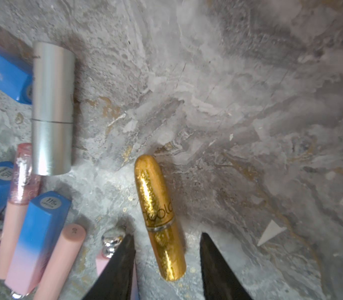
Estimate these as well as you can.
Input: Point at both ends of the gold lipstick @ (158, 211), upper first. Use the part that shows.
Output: (142, 155) and (176, 280)
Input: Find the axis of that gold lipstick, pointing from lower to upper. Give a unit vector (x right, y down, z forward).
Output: x=-0.27, y=-0.96, z=-0.09
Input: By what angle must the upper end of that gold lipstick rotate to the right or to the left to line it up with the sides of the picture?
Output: turn it 15° right
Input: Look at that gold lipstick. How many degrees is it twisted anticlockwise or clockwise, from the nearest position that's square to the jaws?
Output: 17° anticlockwise
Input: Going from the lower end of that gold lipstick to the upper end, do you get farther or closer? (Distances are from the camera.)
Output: closer
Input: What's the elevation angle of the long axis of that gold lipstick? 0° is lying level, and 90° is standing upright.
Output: 1°
